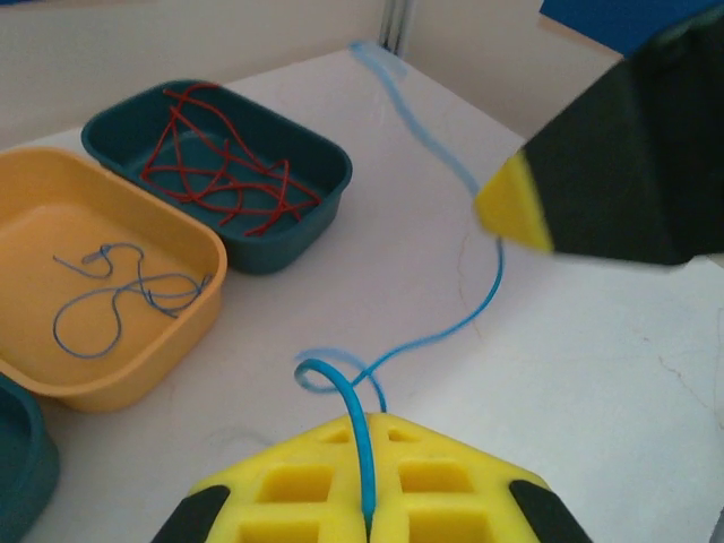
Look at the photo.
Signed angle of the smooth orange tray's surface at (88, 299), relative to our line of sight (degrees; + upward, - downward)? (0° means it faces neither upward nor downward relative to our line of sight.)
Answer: 36
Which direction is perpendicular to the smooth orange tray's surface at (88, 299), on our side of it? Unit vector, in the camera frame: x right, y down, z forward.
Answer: (0.14, -0.61, -0.78)
